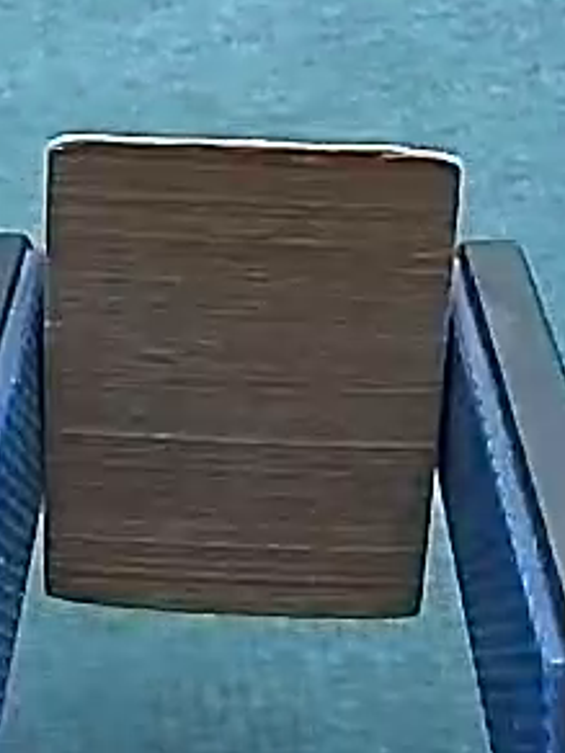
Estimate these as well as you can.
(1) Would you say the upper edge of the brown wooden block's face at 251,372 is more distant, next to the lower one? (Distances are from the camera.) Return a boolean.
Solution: False
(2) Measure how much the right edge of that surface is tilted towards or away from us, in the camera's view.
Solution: 1 degree away from us
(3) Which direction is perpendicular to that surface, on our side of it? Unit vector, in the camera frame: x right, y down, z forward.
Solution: x=0.04, y=0.45, z=-0.89
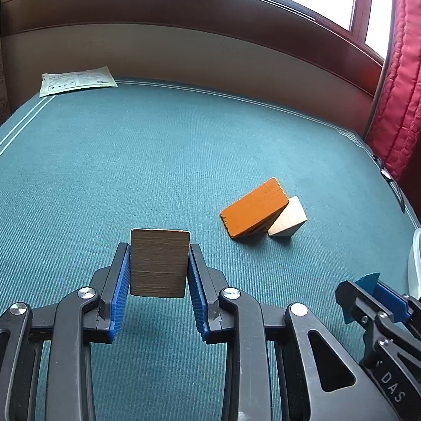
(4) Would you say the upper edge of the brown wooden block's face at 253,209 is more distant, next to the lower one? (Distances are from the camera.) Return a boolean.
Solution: True
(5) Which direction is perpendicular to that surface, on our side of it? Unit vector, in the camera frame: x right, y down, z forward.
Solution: x=-0.45, y=-0.36, z=-0.82
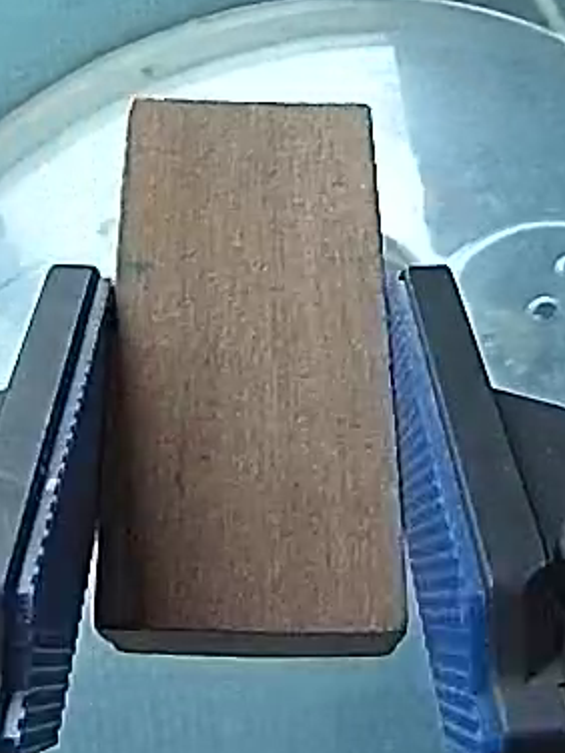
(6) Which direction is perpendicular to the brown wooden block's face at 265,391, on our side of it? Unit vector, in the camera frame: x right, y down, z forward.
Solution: x=0.03, y=-0.40, z=-0.92
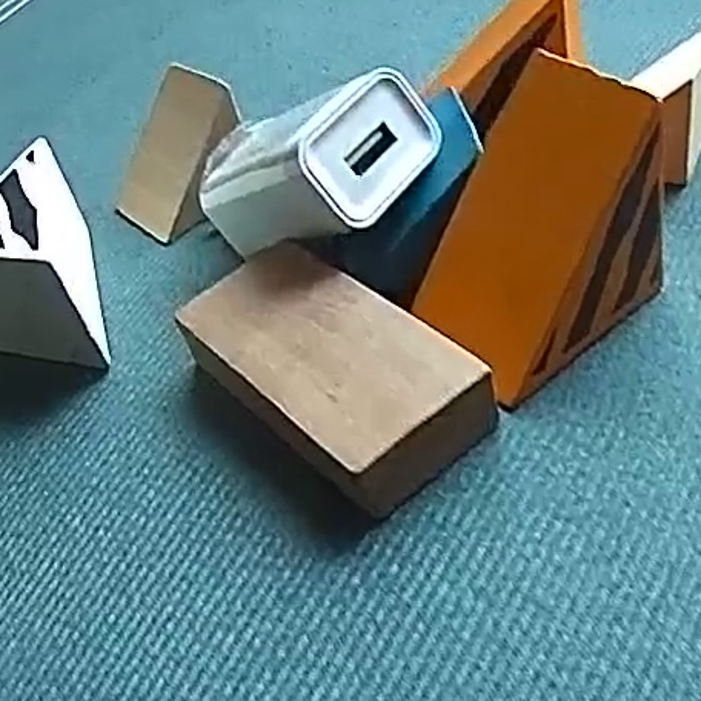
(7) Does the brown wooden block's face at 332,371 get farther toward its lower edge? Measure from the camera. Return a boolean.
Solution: False
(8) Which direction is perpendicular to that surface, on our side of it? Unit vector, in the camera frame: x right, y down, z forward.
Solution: x=-0.25, y=-0.70, z=-0.67
